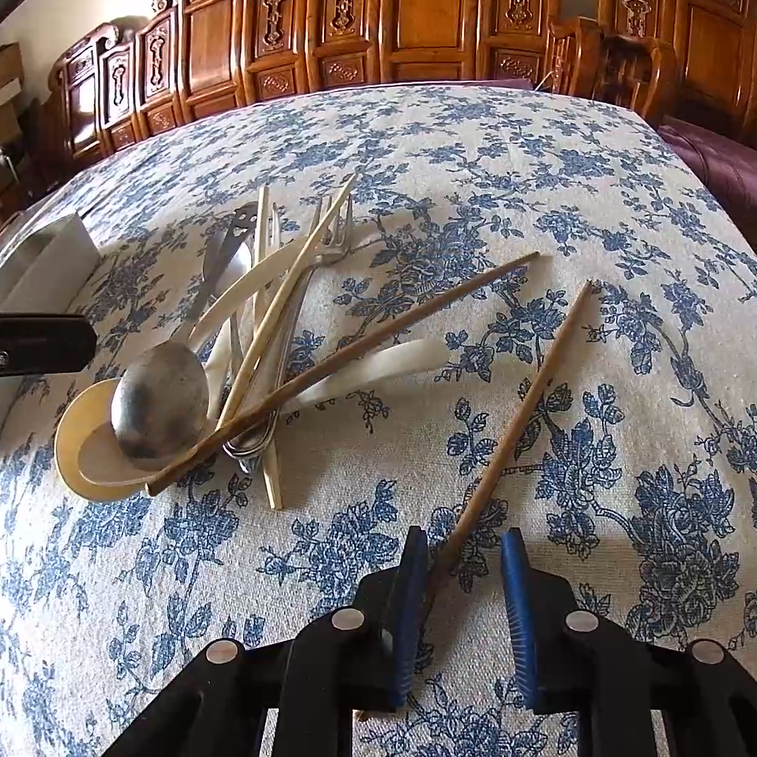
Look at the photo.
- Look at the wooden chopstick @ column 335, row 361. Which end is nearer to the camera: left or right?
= left
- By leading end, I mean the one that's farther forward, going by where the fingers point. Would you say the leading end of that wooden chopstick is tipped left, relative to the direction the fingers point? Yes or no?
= no
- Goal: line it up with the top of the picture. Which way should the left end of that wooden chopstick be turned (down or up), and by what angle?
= turn it up by 32°
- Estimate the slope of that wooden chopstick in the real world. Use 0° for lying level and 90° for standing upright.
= 8°
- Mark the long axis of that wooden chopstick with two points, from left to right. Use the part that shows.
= column 148, row 493 and column 539, row 253
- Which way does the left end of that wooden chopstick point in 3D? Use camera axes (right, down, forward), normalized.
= [-0.76, 0.49, -0.43]
